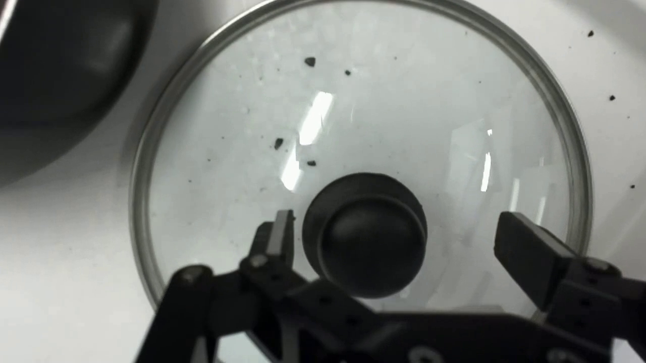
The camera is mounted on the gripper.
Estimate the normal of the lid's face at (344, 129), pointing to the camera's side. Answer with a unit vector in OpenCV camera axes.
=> [-0.02, 0.13, -0.99]
